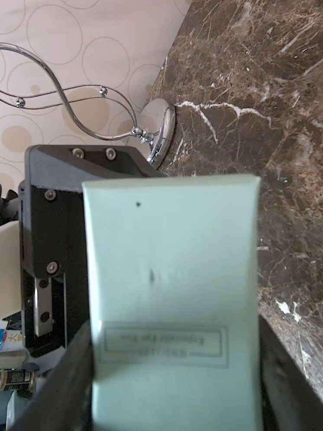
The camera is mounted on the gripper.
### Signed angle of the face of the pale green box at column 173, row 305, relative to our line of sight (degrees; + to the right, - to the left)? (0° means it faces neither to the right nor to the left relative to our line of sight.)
-7

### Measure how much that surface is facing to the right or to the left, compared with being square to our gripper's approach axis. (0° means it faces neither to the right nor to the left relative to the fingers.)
7 degrees to the left

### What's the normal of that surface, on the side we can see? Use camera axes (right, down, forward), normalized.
x=-0.16, y=0.04, z=-0.99

